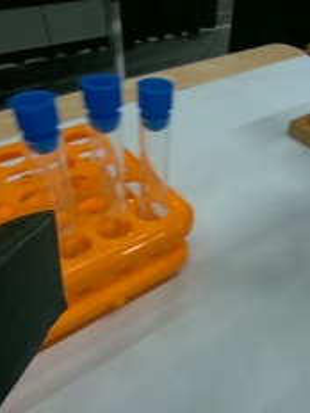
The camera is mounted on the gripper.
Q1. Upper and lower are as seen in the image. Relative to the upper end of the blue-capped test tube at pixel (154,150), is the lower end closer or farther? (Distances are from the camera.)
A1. Farther

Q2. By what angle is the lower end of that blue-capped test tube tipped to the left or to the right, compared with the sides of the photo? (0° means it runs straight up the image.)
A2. 1° to the left

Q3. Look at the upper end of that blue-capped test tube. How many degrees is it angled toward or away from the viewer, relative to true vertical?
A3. 1° away from the viewer

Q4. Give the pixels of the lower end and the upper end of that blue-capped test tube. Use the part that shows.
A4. (153,219) and (155,77)

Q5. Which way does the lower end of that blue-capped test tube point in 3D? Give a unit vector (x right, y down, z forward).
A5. [-0.02, 0.78, 0.63]

